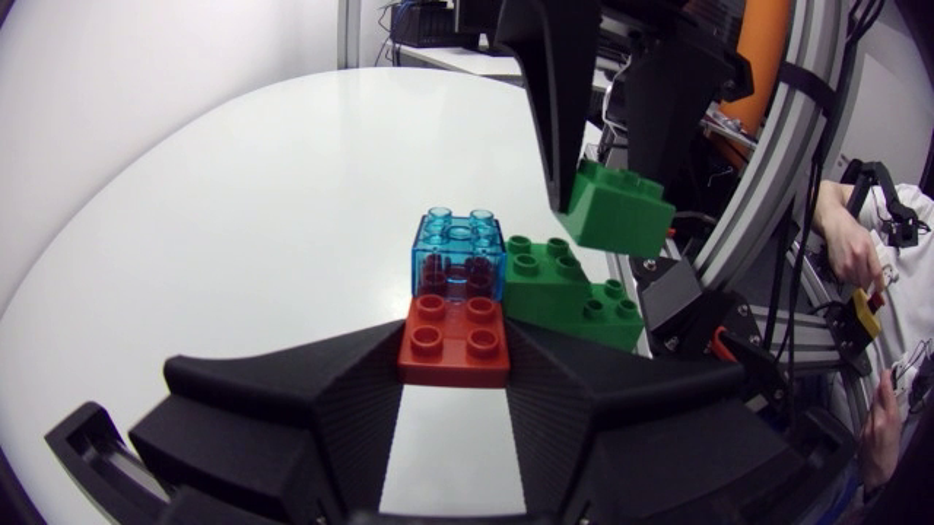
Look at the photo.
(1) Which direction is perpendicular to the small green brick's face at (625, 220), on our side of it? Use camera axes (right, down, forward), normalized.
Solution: x=0.00, y=0.40, z=-0.92
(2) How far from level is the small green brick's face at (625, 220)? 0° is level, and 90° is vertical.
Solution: 69°
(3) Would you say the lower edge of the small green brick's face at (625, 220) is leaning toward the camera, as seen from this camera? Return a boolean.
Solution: False
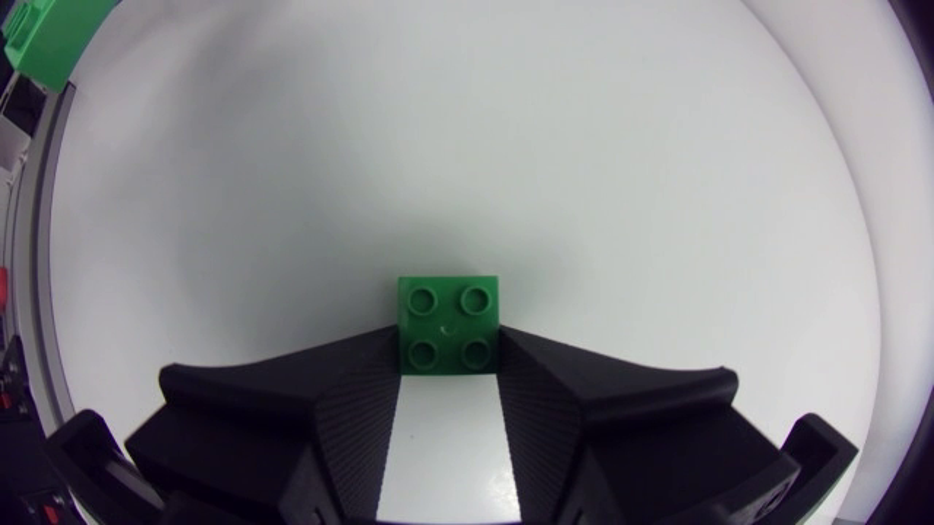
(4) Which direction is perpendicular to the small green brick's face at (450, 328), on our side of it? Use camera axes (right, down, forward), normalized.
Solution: x=0.07, y=-0.05, z=-1.00
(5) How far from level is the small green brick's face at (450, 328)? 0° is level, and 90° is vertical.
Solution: 7°
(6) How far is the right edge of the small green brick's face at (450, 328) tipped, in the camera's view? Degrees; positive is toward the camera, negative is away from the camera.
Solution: -1
